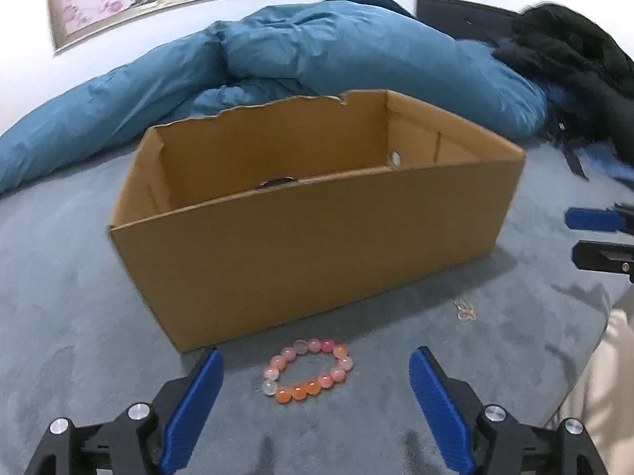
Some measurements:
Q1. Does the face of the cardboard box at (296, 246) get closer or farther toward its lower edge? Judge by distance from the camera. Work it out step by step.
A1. Normal (right, down, forward): [0.35, 0.60, -0.72]
Result: Farther.

